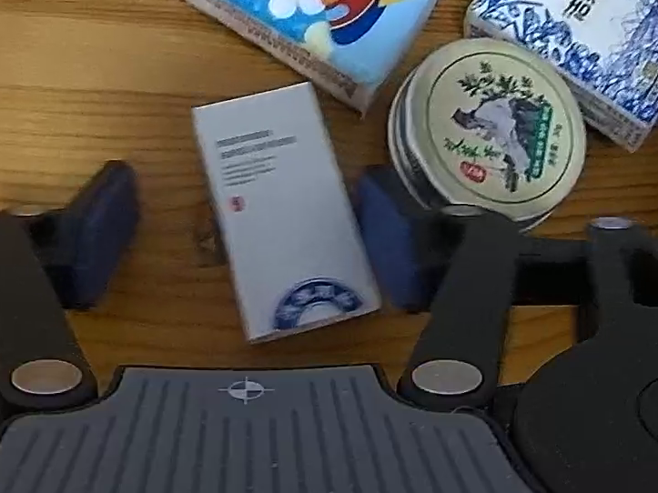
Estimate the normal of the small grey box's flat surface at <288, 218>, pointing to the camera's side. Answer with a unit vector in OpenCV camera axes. [0.15, -0.19, -0.97]
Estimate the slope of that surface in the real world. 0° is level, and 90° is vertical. 4°.
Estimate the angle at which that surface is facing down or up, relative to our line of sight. Up by 13°.
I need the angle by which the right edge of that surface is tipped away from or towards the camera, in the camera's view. Away by 5°.
